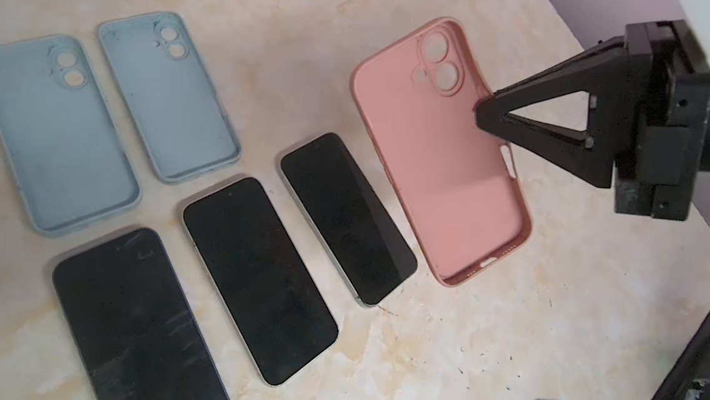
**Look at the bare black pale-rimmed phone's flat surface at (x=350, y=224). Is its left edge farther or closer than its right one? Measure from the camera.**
closer

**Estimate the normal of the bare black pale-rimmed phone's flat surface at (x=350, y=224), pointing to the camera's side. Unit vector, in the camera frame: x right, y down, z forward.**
(0.40, -0.34, -0.85)

